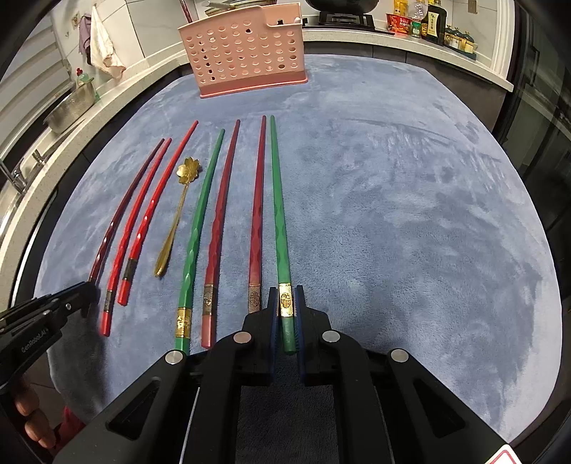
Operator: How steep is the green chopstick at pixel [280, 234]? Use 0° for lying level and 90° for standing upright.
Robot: 2°
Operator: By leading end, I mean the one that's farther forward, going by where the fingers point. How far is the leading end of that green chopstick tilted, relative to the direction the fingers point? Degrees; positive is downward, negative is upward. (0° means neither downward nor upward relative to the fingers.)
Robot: -43
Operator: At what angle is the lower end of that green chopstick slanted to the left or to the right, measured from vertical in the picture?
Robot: right by 4°
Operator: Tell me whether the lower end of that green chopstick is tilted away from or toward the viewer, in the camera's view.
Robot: toward
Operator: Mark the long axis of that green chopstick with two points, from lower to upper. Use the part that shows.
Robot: [290, 354] and [272, 115]
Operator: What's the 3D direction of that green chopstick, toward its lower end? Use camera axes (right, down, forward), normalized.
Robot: x=0.07, y=0.83, z=-0.56
